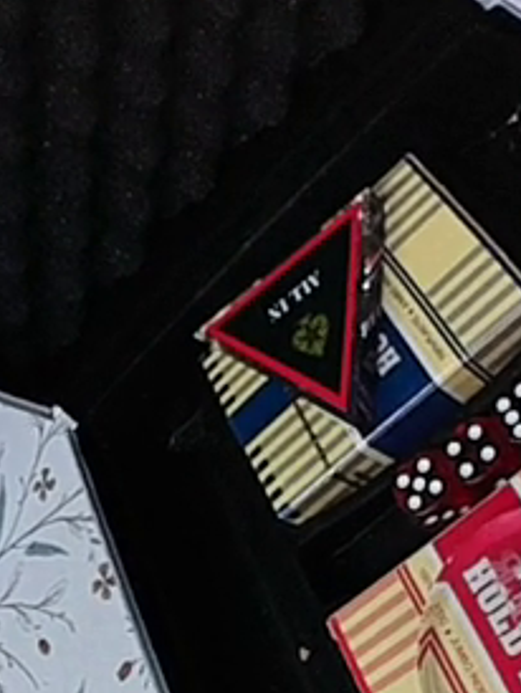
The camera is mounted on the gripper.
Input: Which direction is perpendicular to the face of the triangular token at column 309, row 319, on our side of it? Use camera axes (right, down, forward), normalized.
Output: (-0.61, -0.34, -0.72)
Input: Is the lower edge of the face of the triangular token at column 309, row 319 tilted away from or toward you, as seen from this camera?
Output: Toward
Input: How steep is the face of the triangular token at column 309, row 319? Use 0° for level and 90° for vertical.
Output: 2 deg
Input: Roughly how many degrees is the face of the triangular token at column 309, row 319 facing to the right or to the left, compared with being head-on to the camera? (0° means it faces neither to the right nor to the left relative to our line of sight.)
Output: Left by 37 deg
